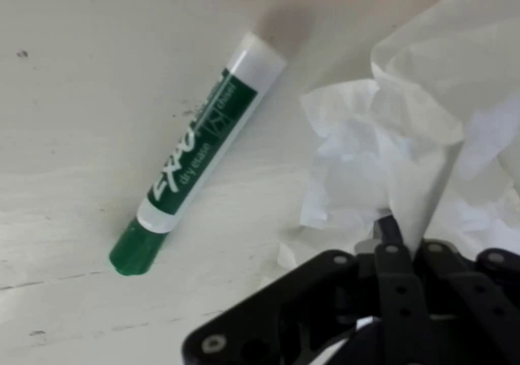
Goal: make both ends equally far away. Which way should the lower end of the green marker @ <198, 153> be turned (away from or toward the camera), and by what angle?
turn it toward the camera by 20 degrees
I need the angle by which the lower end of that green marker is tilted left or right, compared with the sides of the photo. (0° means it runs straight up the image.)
left by 33 degrees
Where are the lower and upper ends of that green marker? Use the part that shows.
<120, 273> and <270, 42>
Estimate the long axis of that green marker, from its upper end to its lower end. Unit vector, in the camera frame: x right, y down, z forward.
[-0.54, 0.79, 0.29]
